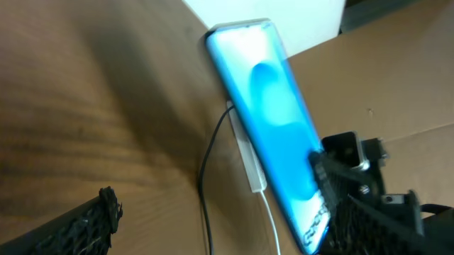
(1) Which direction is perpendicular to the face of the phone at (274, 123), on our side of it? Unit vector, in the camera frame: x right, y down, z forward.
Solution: (0.69, -0.18, -0.70)
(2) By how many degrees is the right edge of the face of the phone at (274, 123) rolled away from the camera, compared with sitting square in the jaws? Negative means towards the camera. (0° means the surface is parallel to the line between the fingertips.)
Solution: 44
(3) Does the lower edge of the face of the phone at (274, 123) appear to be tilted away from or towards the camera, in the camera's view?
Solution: Towards
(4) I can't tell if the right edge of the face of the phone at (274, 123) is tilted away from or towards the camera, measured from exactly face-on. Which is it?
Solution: Away
